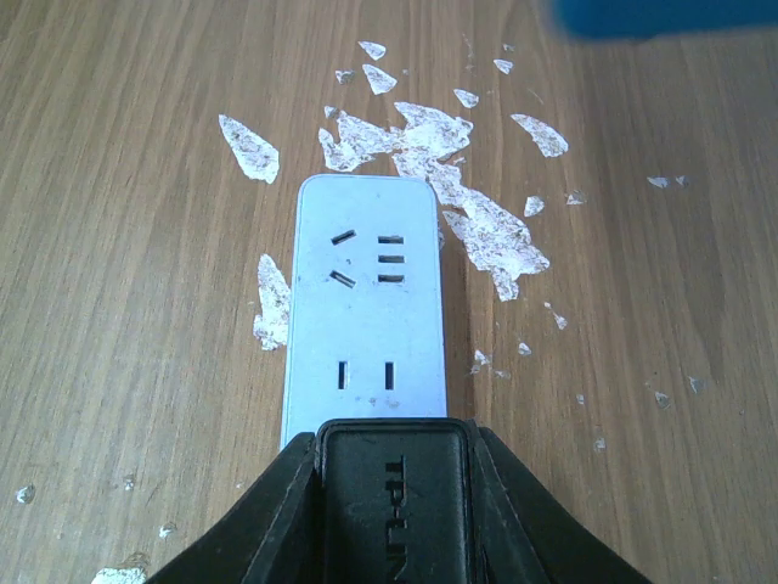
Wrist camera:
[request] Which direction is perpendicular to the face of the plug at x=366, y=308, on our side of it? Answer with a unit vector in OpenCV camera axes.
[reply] [0.08, -0.37, -0.93]
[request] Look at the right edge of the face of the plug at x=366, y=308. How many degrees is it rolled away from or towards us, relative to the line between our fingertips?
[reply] 5 deg away
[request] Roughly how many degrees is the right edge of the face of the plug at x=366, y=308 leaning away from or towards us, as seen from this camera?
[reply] 2 deg away
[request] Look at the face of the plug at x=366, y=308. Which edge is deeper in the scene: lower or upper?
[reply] upper
